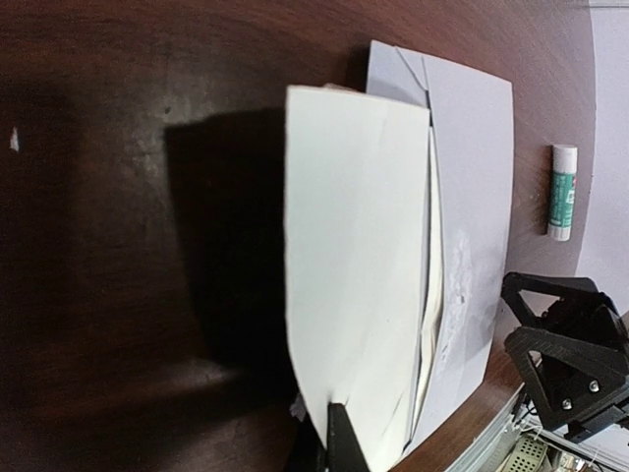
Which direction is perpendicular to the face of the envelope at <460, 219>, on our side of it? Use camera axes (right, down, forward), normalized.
(0.60, 0.19, -0.77)

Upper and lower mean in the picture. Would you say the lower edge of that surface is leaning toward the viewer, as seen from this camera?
Nope.

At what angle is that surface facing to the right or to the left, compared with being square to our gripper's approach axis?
39 degrees to the right.

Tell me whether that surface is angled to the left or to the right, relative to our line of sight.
To the right.

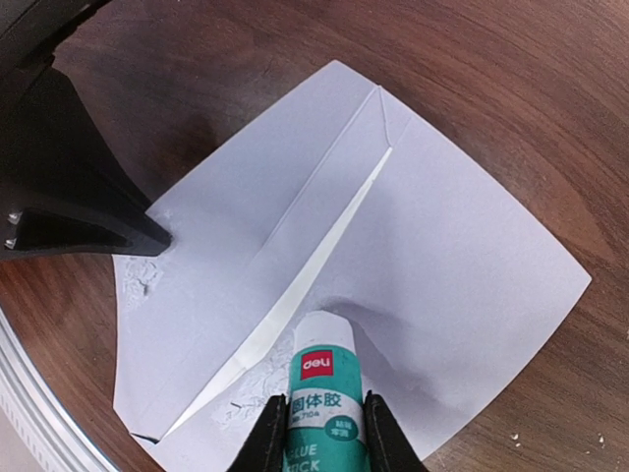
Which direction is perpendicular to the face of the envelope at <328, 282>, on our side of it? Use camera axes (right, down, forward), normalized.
(-0.25, -0.01, -0.97)

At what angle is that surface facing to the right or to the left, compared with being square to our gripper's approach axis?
14 degrees to the left.

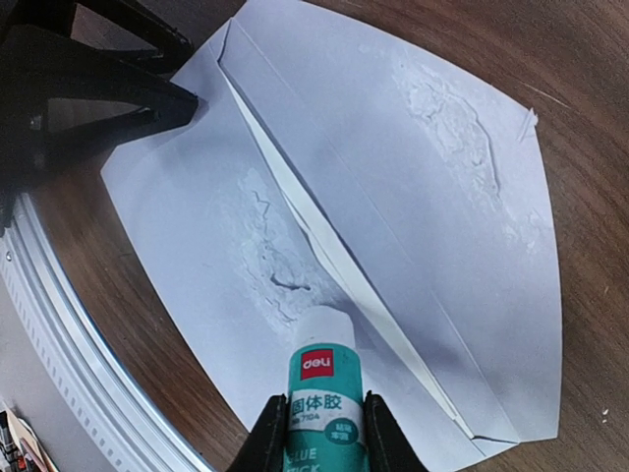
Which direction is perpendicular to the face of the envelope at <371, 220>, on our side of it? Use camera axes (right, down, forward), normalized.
(-0.35, 0.11, -0.93)

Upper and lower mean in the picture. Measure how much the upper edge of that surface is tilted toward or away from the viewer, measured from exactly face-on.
4 degrees toward the viewer.

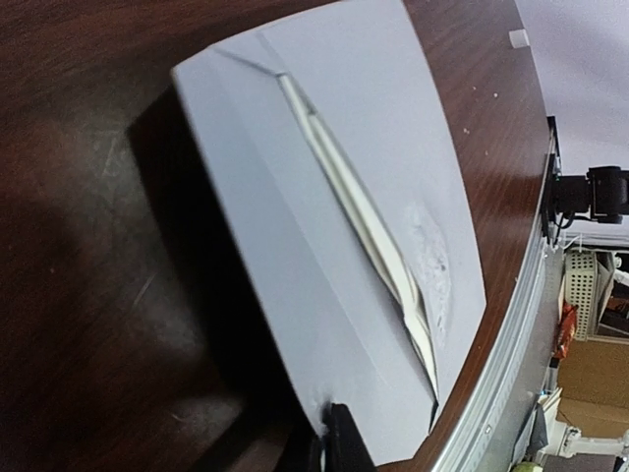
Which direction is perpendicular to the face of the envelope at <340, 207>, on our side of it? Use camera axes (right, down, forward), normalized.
(0.69, 0.00, -0.73)

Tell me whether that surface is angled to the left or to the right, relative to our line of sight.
To the right.

